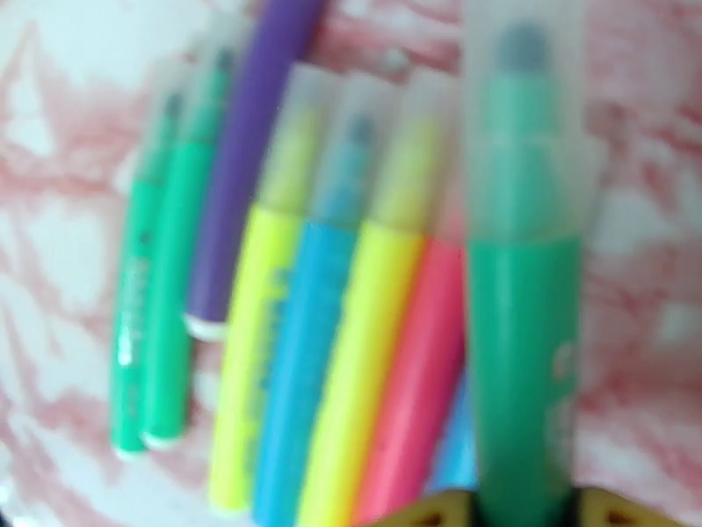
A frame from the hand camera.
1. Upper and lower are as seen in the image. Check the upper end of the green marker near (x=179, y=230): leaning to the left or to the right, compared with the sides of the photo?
Right.
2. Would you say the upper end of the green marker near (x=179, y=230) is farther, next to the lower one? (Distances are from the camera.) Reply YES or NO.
NO
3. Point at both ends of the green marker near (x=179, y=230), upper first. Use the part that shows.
(x=231, y=15) and (x=161, y=448)
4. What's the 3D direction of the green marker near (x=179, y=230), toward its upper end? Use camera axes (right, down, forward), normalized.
(0.23, -0.94, -0.23)
